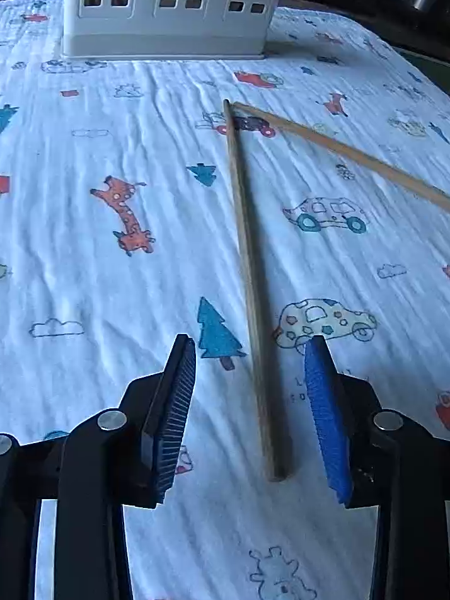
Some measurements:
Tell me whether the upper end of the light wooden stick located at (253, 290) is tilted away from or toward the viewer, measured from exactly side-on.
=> Away from the viewer.
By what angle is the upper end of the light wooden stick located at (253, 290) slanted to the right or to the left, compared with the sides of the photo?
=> To the left by 7°.
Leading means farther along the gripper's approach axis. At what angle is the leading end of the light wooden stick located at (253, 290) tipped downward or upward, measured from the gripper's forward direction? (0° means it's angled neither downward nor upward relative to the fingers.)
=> Upward by 38°.
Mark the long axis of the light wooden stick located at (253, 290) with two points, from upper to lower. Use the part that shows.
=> (229, 99) and (278, 480)
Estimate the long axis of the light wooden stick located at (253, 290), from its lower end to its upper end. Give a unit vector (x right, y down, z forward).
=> x=-0.07, y=-0.87, z=0.49
